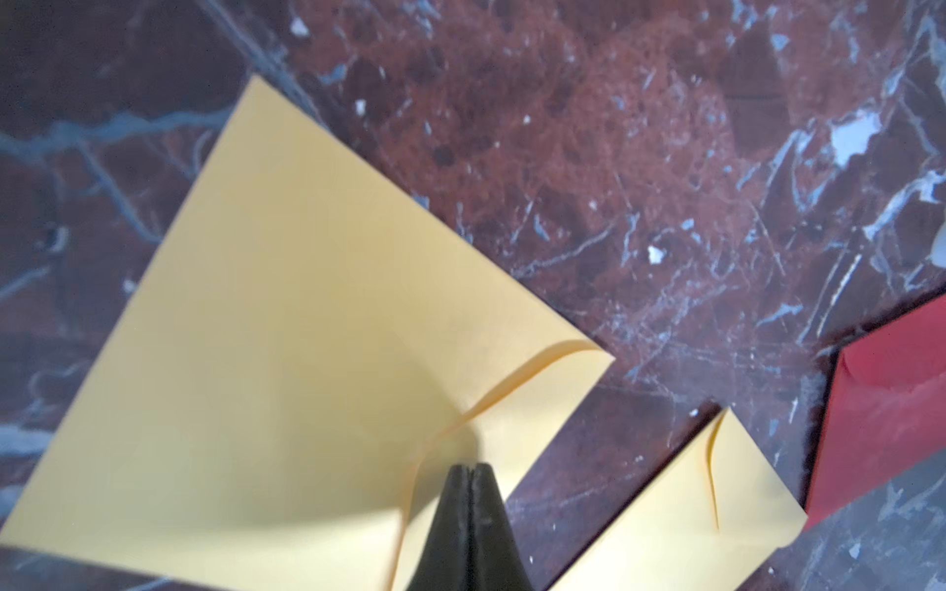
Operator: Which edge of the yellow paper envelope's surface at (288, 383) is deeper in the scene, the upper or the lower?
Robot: lower
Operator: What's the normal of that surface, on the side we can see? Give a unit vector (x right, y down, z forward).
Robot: [0.27, 0.30, -0.91]
